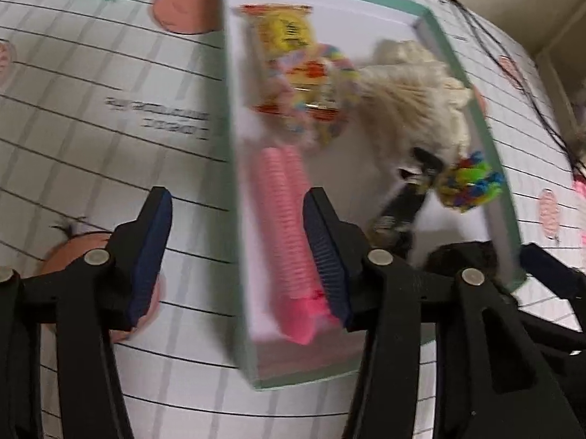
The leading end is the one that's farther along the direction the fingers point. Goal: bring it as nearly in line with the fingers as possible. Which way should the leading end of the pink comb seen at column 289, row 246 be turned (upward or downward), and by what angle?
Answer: turn it downward by 48°
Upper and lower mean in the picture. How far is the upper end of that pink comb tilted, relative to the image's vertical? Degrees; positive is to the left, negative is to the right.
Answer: 9
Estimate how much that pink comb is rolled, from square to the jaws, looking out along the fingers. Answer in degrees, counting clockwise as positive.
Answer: -9
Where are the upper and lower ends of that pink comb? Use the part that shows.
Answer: column 273, row 146 and column 303, row 344
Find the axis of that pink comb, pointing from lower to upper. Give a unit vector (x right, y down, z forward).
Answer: (-0.17, -0.98, 0.12)
